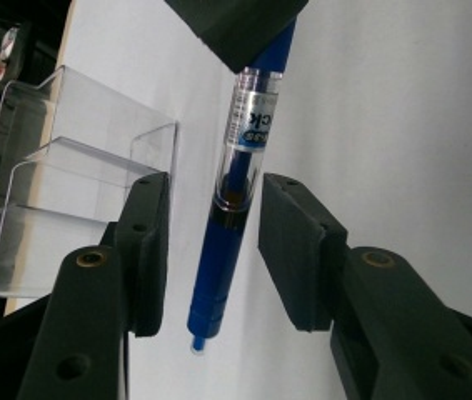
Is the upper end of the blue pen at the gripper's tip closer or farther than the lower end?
Closer

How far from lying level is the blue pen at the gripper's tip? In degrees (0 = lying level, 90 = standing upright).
20°

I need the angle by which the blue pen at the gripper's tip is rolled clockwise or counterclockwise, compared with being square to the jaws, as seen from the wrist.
CW by 10°

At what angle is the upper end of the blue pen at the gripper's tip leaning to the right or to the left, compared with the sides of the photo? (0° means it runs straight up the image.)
Right by 13°

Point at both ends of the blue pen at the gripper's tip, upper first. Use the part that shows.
(273, 18) and (196, 353)

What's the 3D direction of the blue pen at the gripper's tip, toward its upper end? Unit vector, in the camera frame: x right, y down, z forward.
(0.21, -0.91, -0.37)

